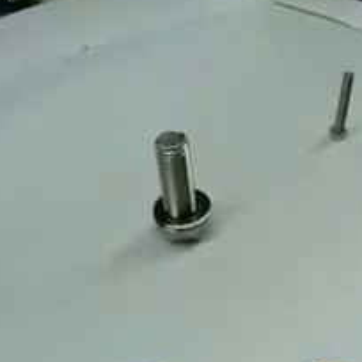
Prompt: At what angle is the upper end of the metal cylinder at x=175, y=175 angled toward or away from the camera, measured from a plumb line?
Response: 3° away from the camera.

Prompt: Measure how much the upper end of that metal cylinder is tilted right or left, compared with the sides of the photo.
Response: 8° left.

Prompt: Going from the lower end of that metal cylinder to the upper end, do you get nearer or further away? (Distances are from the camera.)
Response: Nearer.

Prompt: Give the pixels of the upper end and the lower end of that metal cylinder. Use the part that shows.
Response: x=170, y=131 and x=182, y=220

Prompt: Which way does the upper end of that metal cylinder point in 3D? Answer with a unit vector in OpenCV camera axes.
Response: (-0.10, -0.80, -0.59)

